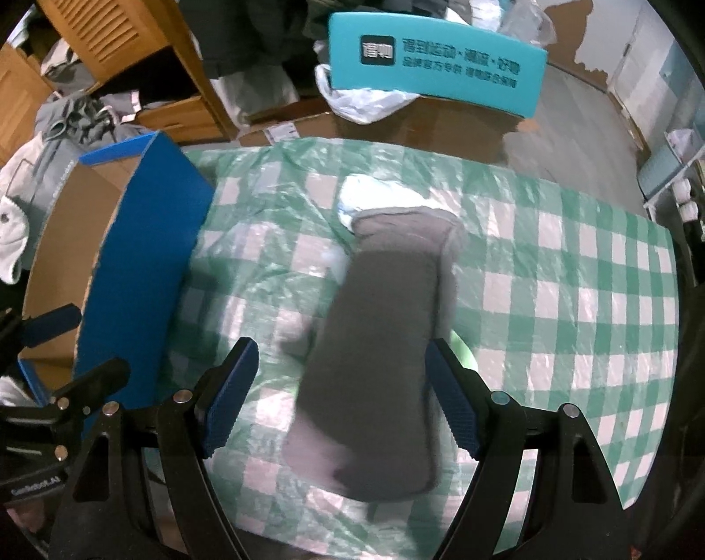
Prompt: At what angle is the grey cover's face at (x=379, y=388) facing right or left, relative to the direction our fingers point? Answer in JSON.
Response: {"direction": "none", "degrees": 0}

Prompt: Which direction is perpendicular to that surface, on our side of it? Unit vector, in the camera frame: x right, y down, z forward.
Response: x=0.05, y=-0.24, z=-0.97

